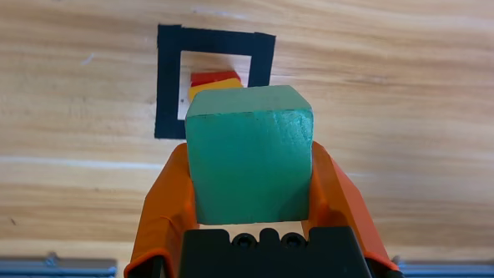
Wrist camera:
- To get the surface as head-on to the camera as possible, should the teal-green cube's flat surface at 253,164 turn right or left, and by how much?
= turn it left by 5°
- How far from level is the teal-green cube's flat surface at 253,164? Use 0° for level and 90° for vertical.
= 6°
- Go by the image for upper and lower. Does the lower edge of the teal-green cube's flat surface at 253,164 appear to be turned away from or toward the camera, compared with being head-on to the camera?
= away
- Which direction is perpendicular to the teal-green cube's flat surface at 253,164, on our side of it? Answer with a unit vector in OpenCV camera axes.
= x=0.06, y=0.35, z=-0.94
